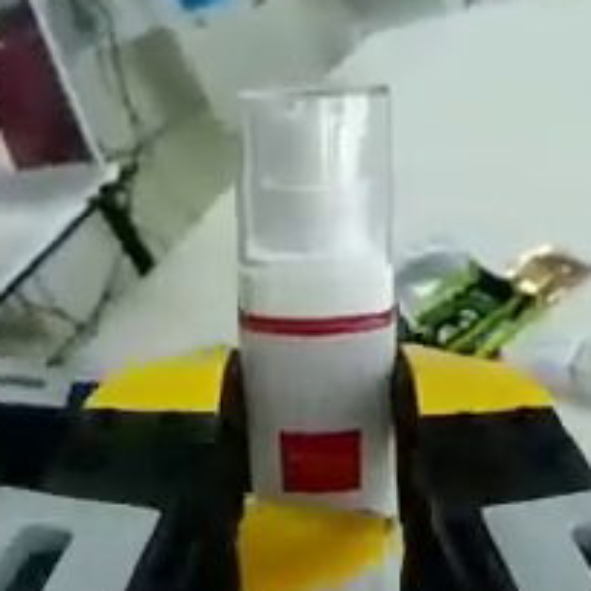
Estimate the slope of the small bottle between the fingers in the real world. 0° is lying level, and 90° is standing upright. 60°.
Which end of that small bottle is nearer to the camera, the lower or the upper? Upper.
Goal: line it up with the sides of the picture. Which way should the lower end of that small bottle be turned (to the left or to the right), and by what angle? 0°.
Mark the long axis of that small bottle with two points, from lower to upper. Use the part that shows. [321, 515] and [318, 88]
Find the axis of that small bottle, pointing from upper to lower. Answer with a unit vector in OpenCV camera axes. [0.01, 0.96, 0.29]
